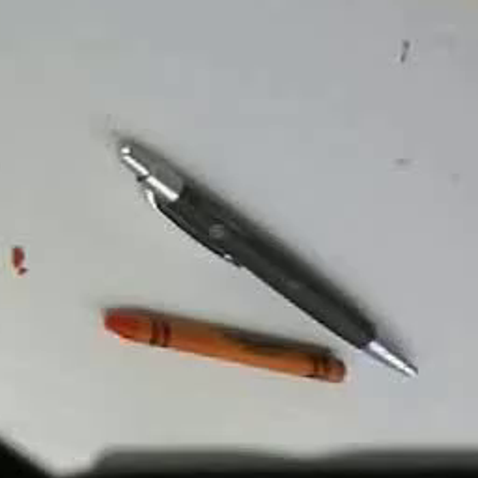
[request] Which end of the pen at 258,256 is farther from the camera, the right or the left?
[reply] The right end.
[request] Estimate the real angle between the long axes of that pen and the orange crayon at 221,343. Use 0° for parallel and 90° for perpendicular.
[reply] 21°.
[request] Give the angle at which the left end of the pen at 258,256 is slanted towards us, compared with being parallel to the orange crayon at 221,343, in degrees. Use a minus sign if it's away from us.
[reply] 2
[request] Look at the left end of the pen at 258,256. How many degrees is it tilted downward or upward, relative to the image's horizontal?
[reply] 36° upward.
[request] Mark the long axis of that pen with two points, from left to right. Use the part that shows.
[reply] 114,150 and 416,371
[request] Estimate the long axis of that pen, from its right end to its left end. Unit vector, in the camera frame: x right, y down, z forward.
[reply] (-0.69, -0.51, -0.51)
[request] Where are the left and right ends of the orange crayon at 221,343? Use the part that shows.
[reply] 103,318 and 345,369
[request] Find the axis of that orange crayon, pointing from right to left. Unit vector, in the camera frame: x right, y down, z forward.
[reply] (-0.86, -0.18, -0.48)
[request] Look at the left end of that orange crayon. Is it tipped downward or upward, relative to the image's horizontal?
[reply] Upward.
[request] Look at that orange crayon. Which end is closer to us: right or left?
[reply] The left end.
